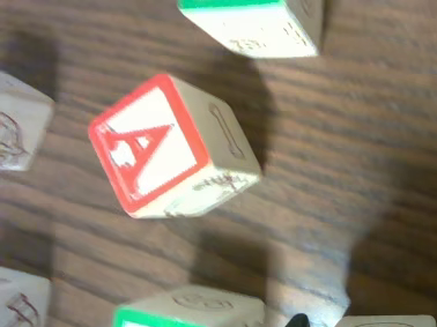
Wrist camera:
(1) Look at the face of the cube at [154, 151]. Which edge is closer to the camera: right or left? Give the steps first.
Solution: Normal (right, down, forward): x=-0.52, y=-0.10, z=-0.85
Result: right
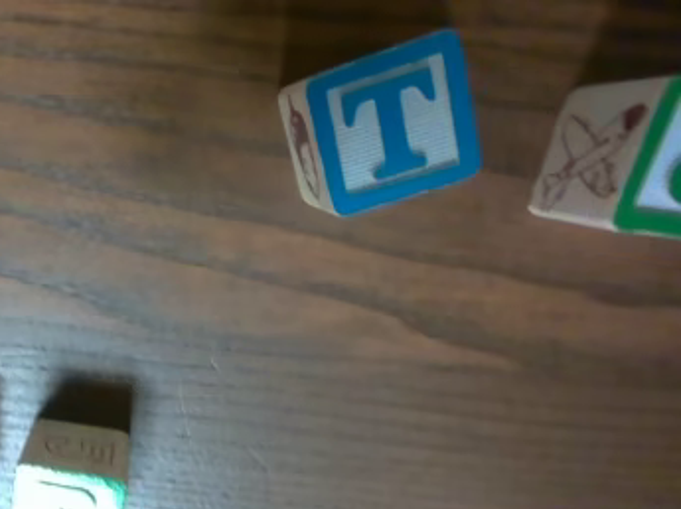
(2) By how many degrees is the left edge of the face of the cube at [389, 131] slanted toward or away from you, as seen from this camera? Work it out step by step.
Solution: Normal (right, down, forward): x=0.26, y=0.17, z=-0.95
Result: toward by 18°
